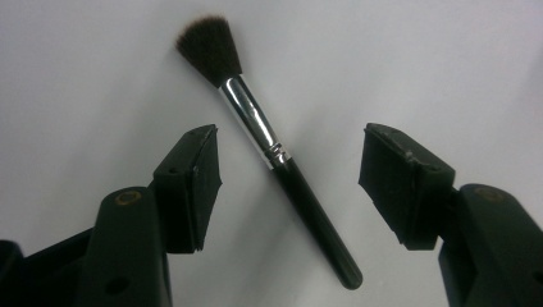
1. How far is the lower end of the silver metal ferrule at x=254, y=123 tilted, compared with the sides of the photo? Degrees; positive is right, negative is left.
32
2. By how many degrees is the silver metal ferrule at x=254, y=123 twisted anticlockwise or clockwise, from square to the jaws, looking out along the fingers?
33° anticlockwise
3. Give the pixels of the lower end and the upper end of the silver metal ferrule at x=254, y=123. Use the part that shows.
x=281, y=165 and x=227, y=79
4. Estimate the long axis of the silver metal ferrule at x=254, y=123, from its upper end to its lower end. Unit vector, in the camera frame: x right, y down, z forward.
x=0.52, y=0.85, z=0.09
